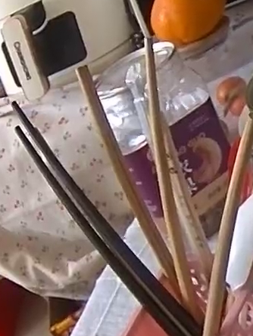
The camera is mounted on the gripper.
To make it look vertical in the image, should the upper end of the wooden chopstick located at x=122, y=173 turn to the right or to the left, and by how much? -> Turn it 24° to the right.
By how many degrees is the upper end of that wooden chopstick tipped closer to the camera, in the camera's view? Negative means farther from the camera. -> 0
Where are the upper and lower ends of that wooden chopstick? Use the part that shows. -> x=80, y=66 and x=173, y=278
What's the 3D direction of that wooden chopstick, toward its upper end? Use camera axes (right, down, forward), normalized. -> (-0.45, -0.90, 0.00)
